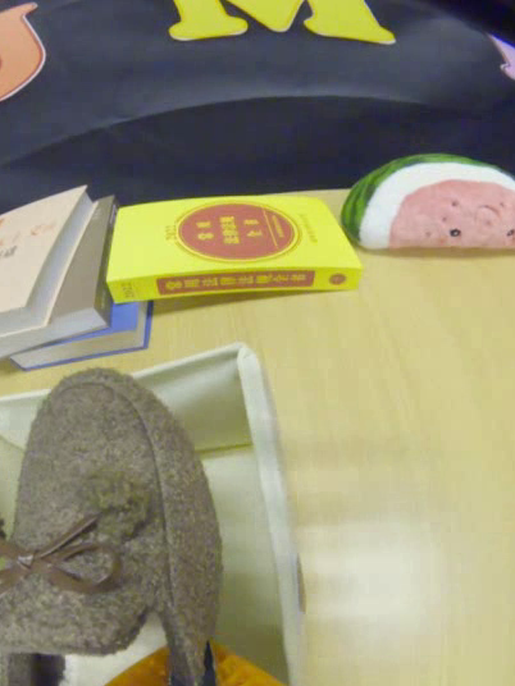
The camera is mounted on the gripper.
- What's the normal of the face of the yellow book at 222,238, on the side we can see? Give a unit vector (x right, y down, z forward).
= [0.08, -0.58, -0.81]
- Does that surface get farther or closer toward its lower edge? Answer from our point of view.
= Closer.
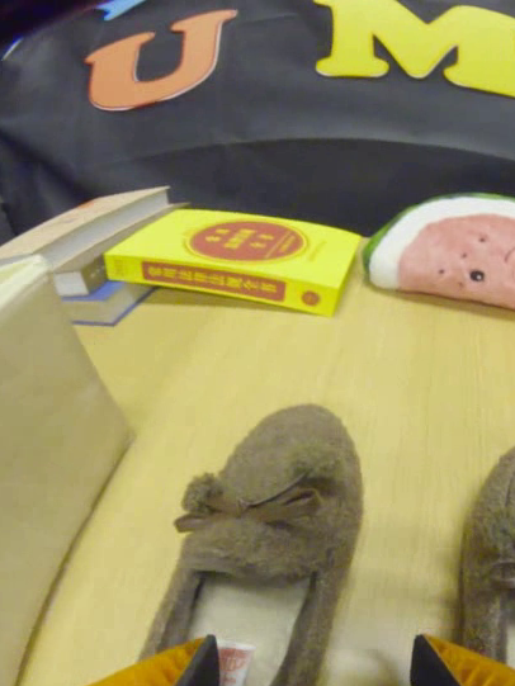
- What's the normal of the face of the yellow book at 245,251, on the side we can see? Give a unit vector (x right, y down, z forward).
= [0.05, -0.75, -0.66]
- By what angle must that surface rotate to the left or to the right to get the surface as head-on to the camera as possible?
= Turn it left by 6°.
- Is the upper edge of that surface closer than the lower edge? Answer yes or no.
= No.
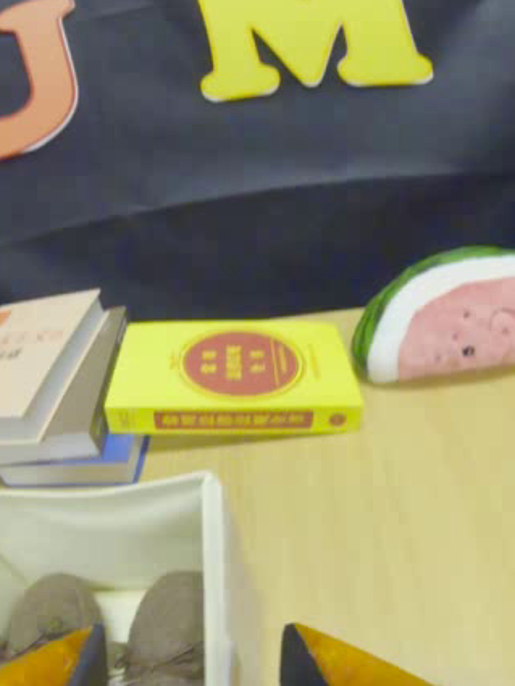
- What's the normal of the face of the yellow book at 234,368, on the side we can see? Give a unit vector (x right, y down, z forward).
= [0.06, -0.82, -0.57]
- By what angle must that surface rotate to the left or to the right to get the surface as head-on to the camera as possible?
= Turn it left by 3°.
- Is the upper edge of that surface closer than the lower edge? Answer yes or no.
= No.
